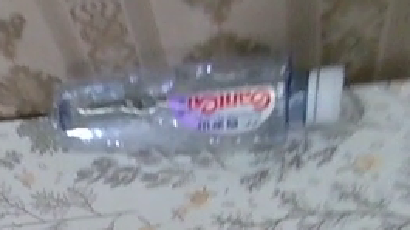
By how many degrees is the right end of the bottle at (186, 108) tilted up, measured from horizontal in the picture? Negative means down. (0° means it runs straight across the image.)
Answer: 4
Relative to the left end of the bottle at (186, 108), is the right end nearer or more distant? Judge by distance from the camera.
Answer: nearer
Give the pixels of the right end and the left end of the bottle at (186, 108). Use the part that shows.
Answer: (341, 98) and (51, 118)
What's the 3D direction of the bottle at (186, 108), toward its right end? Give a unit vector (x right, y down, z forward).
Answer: (0.97, -0.01, -0.23)
